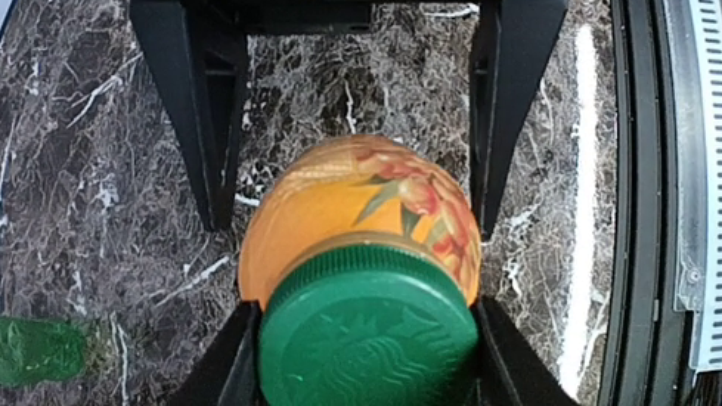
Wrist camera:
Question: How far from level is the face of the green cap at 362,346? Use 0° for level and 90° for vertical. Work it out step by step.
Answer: Normal (right, down, forward): [0.04, 0.25, -0.97]
Up: [-0.14, -0.13, -0.98]
Result: 25°

